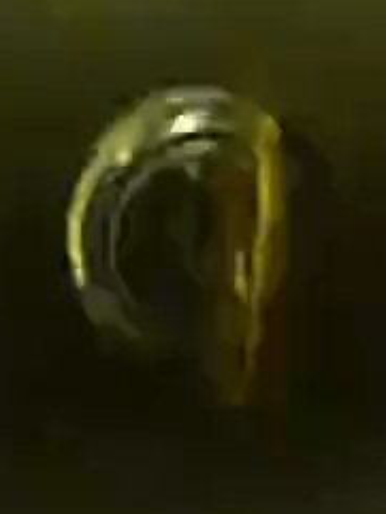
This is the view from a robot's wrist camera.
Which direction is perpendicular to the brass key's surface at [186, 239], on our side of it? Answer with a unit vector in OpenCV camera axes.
(0.15, 0.15, -0.98)

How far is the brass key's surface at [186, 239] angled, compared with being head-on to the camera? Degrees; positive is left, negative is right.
-9

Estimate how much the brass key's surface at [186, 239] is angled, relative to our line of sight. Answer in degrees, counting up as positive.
-8

